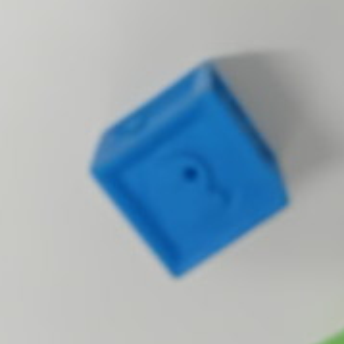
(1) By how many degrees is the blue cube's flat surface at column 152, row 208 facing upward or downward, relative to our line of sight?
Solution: 21° down
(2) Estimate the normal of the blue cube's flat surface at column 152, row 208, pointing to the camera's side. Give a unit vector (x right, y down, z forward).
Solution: [-0.03, 0.33, -0.94]
